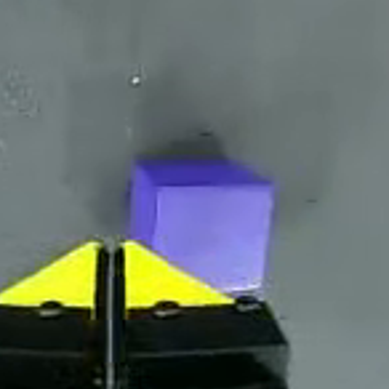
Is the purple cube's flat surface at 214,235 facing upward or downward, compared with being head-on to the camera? downward
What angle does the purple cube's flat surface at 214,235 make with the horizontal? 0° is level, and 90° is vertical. 1 deg
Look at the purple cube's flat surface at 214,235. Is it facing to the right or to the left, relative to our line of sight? to the right
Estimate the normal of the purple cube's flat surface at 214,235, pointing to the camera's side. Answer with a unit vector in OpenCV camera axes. (0.27, 0.27, -0.92)
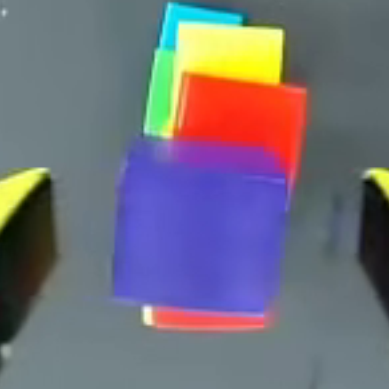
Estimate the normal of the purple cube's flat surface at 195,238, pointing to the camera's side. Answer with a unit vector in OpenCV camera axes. (0.00, 0.36, -0.93)
